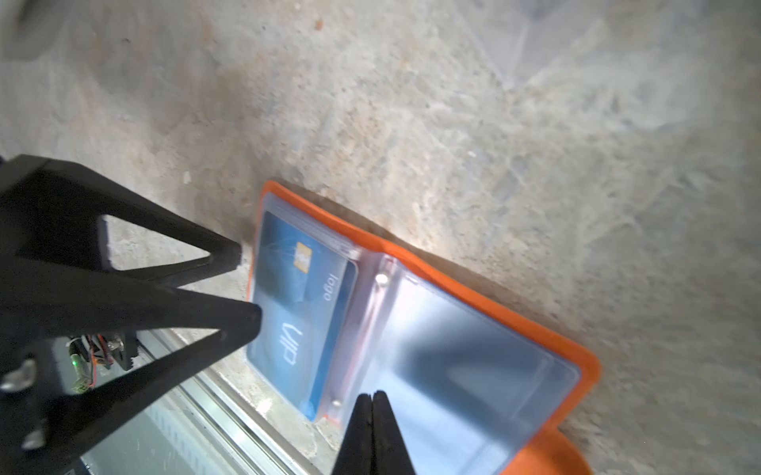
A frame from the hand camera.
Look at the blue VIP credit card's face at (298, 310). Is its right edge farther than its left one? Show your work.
Normal (right, down, forward): (-0.43, 0.14, -0.89)
Result: No.
